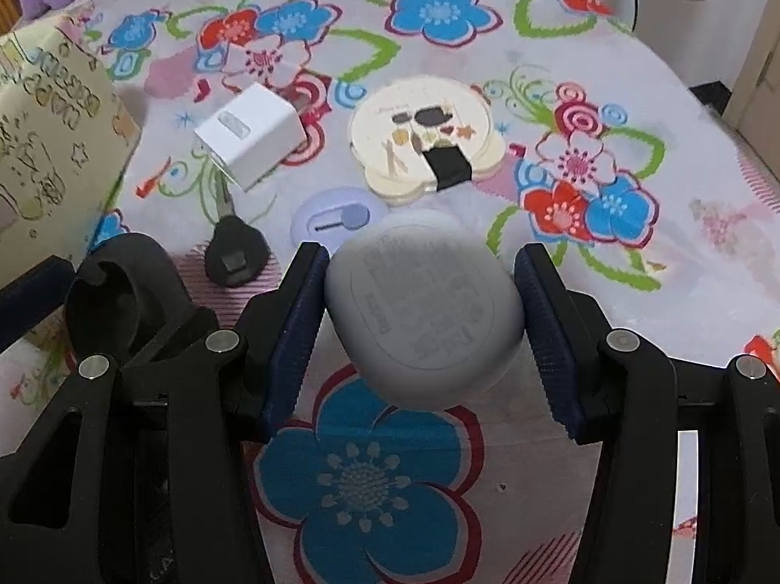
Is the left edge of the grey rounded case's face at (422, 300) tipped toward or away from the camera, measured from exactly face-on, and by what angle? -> away by 3 degrees
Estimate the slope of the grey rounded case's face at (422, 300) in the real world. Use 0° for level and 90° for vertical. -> 5 degrees
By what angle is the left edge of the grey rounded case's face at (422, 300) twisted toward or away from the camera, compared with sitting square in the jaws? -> away by 3 degrees
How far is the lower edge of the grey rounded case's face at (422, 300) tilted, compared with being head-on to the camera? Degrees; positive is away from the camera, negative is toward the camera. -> -18
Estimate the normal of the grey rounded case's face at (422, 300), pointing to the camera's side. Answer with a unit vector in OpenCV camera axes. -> [-0.11, -0.33, -0.94]
